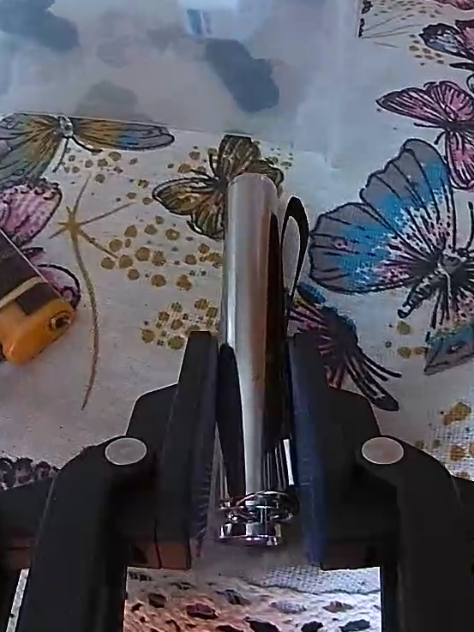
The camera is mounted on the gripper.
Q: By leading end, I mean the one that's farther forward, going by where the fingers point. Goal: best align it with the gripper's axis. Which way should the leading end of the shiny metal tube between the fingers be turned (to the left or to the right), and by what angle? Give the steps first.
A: Ends: upper (251, 174); lower (255, 546)
Axis, lower to upper (right, down, forward): x=0.01, y=-0.88, z=0.48
Fingers: x=0.02, y=-0.42, z=0.91
Result: 0°
